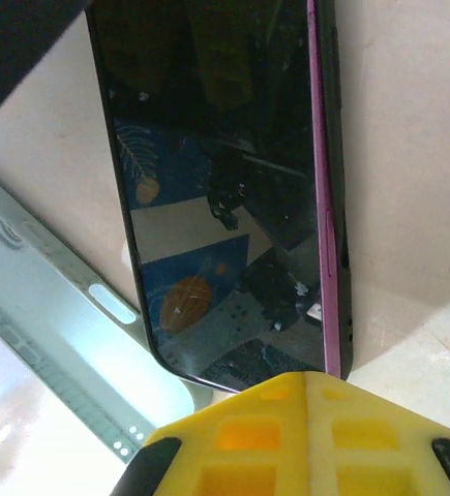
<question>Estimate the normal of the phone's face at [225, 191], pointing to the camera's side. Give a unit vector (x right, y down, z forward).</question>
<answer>[-0.55, 0.30, -0.78]</answer>
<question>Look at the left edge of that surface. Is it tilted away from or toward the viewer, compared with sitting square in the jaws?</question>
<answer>Away from the viewer</answer>
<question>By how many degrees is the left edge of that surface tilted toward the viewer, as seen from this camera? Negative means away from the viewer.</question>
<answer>-34</answer>
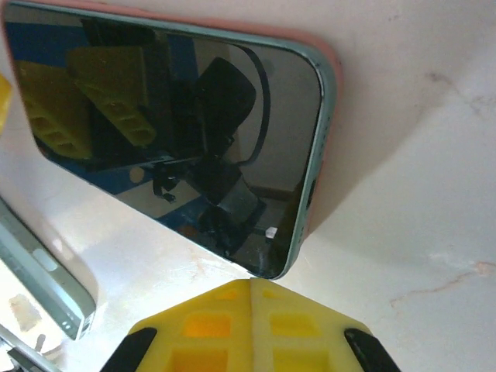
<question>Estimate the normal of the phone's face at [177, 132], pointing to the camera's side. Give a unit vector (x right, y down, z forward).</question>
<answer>[-0.49, 0.36, -0.79]</answer>
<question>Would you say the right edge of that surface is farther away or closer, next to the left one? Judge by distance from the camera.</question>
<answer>Closer</answer>
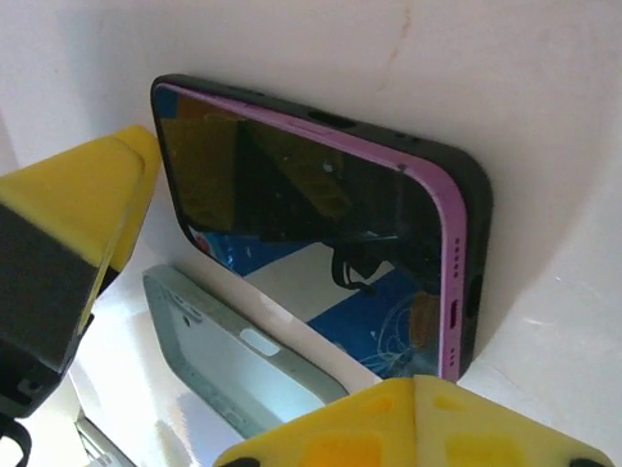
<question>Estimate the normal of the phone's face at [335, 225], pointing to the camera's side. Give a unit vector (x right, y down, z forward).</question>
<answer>[-0.76, 0.40, -0.52]</answer>
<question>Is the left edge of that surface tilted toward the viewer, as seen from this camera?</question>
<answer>No</answer>
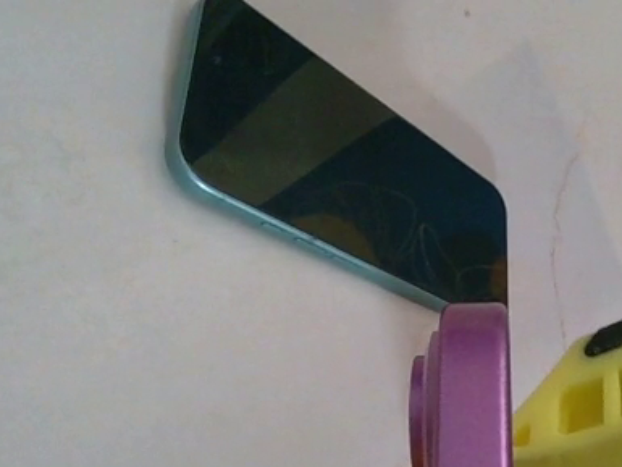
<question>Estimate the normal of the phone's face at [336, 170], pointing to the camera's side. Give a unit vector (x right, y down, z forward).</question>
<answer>[0.59, -0.35, -0.73]</answer>
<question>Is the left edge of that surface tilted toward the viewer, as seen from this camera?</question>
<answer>Yes</answer>
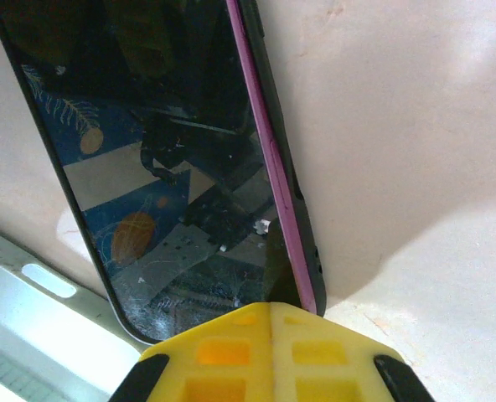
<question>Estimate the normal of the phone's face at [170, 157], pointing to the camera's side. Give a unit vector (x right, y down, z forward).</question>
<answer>[-0.34, 0.35, -0.87]</answer>
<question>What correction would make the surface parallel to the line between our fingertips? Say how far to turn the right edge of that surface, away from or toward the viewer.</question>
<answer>Turn it 16° away from the viewer</answer>
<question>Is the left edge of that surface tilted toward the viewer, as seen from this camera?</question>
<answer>No</answer>
